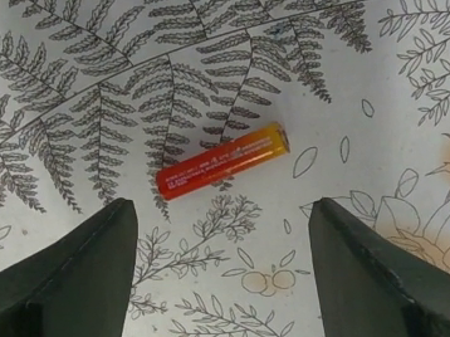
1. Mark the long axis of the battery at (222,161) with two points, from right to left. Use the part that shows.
(285,134) and (158,189)
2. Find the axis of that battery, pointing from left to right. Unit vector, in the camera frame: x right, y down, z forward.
[0.90, -0.39, -0.20]
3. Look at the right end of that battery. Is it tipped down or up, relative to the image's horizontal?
up
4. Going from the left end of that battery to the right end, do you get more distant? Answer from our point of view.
no
